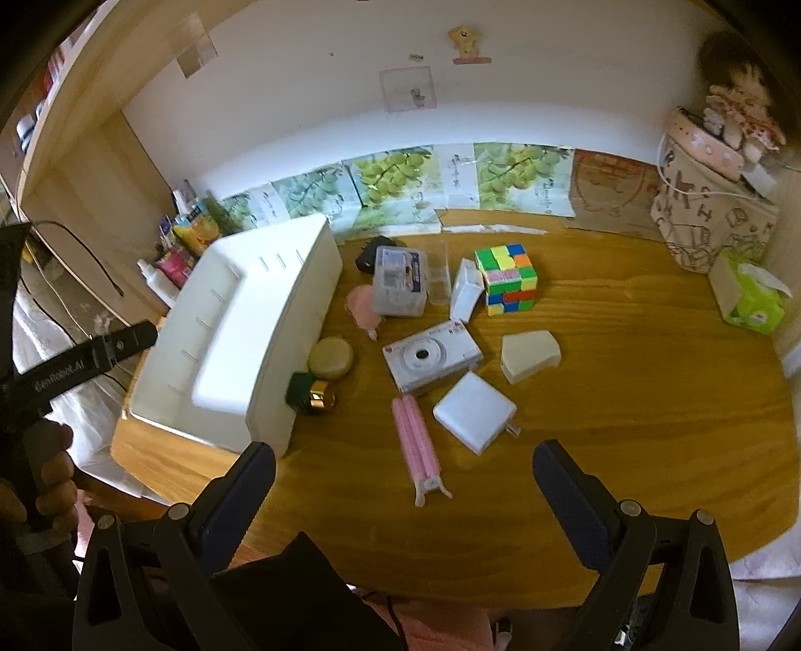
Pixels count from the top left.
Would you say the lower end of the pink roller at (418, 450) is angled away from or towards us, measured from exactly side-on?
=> towards us
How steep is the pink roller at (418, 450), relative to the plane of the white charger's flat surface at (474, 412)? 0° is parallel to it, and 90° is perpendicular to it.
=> 1°
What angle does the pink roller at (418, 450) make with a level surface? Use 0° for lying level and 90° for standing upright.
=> 0°
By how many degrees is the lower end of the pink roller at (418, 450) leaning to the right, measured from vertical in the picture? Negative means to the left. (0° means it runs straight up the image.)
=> 16
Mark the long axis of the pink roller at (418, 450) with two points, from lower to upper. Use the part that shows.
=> (433, 503) and (402, 396)
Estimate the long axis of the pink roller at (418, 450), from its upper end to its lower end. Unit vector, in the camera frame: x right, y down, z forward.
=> x=0.24, y=0.75, z=-0.61
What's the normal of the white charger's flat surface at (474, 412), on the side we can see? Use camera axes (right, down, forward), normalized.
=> x=-0.21, y=-0.55, z=-0.81
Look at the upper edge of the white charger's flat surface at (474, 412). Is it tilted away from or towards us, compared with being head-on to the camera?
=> away from us
